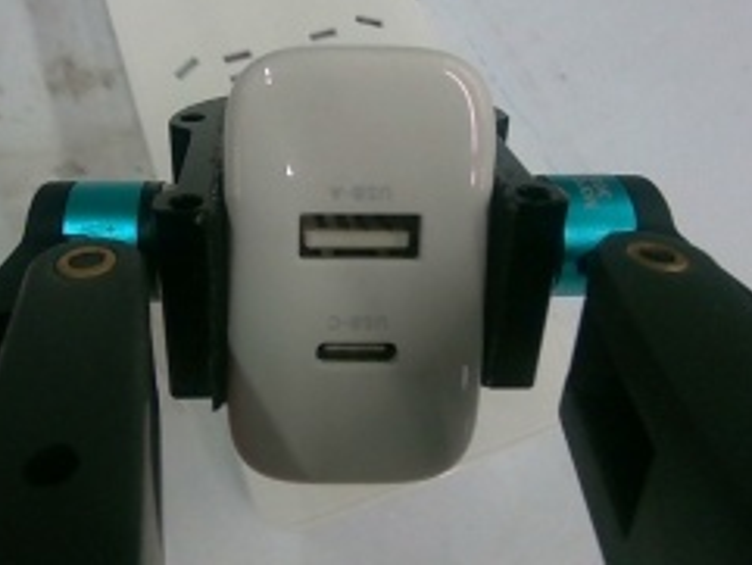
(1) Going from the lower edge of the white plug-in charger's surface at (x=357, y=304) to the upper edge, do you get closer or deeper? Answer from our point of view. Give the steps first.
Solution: Normal (right, down, forward): x=0.10, y=0.28, z=-0.95
Result: closer
